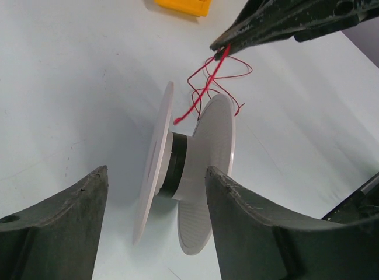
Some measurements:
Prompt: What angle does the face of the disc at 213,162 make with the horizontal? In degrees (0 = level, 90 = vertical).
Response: 84°

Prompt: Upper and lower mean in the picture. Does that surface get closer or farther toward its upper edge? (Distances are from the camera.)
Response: farther

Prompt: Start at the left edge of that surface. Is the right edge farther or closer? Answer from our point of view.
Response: closer

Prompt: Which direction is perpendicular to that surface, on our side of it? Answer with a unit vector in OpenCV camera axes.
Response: x=-0.93, y=-0.22, z=-0.30

